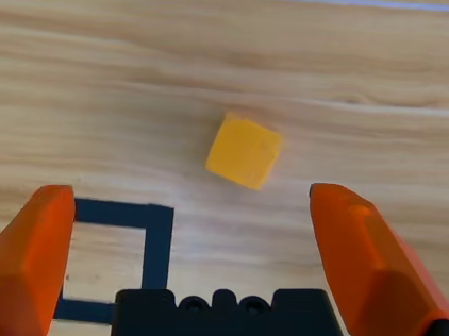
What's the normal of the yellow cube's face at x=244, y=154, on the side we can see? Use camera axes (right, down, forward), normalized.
x=-0.06, y=0.20, z=-0.98
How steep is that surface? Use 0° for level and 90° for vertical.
6°
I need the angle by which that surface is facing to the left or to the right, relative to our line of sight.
1° left
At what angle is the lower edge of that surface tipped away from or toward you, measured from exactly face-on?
10° away
